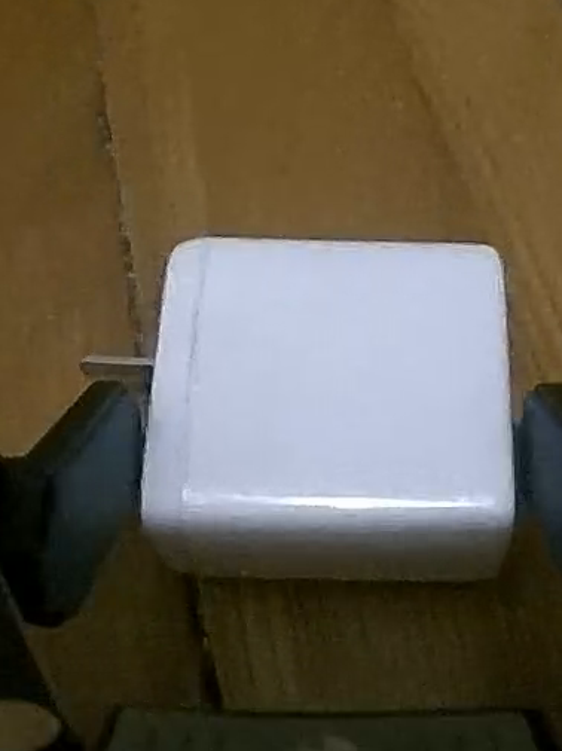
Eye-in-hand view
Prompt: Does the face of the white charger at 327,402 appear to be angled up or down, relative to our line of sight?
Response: Up.

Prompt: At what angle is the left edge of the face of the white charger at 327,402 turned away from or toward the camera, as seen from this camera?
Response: 0 degrees.

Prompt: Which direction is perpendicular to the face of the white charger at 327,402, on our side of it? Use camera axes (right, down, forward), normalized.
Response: (-0.04, -0.49, -0.87)

